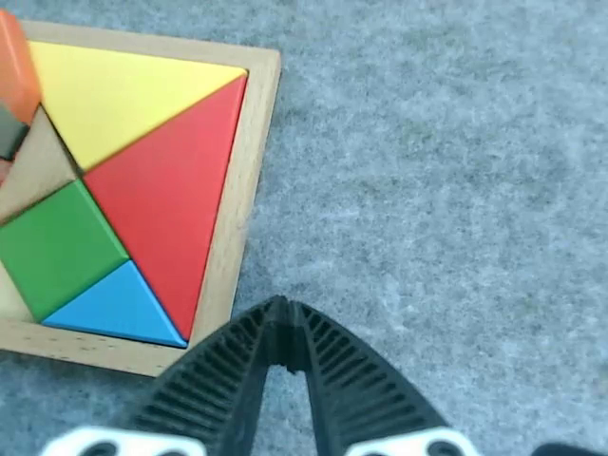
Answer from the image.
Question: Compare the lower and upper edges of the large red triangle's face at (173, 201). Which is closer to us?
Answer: Lower

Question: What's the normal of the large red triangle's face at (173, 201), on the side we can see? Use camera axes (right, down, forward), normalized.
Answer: (-0.03, -0.24, -0.97)

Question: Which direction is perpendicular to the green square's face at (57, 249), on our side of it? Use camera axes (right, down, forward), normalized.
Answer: (-0.05, -0.24, -0.97)

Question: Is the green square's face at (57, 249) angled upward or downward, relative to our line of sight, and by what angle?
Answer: Up by 14°

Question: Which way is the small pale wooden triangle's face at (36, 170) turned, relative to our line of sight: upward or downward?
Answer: Up

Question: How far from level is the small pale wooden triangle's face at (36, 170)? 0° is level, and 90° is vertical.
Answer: 2°

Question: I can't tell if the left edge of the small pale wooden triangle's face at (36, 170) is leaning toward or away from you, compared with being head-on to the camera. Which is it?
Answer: Away

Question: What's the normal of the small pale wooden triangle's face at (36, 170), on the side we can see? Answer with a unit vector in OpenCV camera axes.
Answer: (-0.08, -0.25, -0.97)

